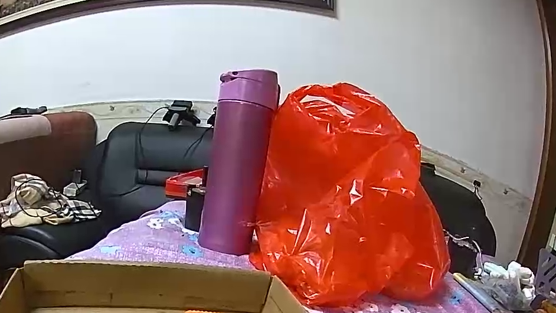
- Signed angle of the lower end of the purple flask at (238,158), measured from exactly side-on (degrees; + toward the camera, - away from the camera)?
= 3
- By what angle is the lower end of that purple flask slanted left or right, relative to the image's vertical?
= 10° left
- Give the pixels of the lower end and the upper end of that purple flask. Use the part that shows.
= (221,252) and (253,66)
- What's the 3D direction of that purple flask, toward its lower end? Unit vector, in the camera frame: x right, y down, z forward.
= [-0.21, 0.97, -0.08]
